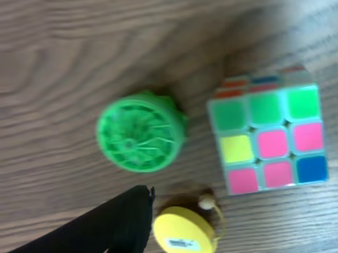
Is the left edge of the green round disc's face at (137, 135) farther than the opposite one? Yes.
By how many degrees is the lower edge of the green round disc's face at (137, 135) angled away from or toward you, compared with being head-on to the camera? 23° away.
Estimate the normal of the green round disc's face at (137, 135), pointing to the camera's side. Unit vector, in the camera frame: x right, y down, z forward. x=-0.32, y=0.33, z=-0.89
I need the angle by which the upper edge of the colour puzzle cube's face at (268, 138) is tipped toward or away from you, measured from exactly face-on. 23° toward.
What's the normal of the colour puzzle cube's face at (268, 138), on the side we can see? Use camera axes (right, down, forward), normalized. x=-0.31, y=0.35, z=-0.88
